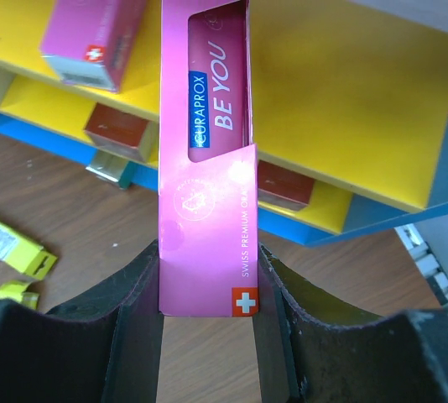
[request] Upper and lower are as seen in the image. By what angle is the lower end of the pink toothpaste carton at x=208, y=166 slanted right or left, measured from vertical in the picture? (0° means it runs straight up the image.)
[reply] 0 deg
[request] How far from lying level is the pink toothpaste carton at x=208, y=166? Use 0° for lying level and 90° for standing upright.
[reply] 1 deg
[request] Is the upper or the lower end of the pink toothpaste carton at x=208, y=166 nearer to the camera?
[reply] Lower
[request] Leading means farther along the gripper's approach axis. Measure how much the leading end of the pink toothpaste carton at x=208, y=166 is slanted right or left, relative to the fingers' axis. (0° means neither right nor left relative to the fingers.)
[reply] 0 deg
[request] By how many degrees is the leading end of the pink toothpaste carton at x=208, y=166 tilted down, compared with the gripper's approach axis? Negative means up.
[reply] -29
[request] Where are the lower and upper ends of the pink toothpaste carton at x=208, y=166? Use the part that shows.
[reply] x=207, y=316 and x=209, y=0
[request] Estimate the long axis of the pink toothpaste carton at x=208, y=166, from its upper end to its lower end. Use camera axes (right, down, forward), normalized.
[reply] x=0.01, y=0.98, z=-0.20
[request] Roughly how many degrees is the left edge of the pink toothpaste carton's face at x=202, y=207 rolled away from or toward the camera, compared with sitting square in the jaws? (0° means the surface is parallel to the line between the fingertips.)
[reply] 1 deg away
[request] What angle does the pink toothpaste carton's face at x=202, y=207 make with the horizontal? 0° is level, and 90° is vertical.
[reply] 5 deg
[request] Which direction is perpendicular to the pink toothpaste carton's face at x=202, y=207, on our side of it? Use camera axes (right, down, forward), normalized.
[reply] x=0.01, y=-0.14, z=-0.99
